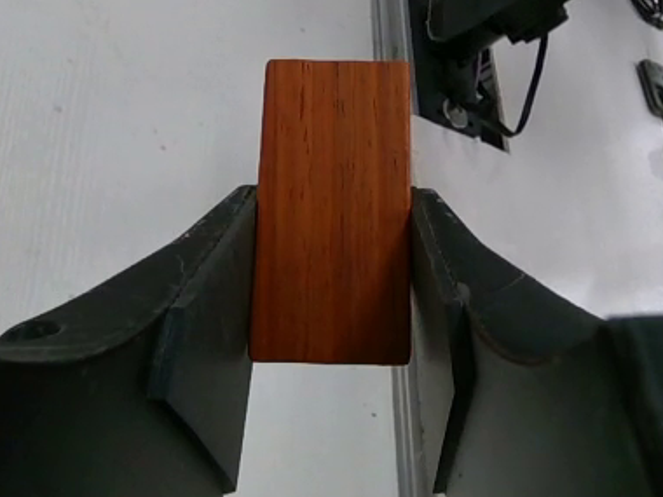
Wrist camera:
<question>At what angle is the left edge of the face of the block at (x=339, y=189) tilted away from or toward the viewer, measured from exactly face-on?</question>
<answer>4° away</answer>
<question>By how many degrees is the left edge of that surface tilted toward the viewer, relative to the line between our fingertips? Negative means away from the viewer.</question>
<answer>-2</answer>
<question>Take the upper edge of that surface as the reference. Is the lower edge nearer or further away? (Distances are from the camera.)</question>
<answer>nearer</answer>
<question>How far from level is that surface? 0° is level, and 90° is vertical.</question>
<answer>43°</answer>
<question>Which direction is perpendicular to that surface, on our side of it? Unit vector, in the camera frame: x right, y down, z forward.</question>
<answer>x=-0.08, y=-0.17, z=-0.98</answer>
